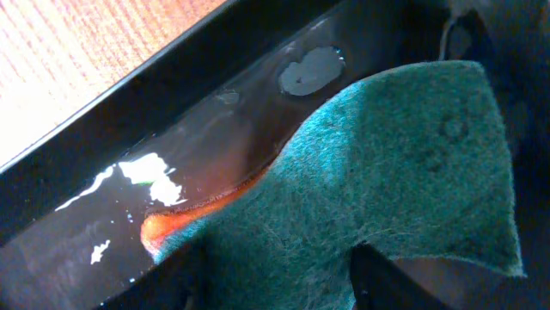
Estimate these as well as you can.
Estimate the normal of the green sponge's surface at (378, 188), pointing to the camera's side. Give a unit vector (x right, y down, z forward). (0.03, 0.05, -1.00)
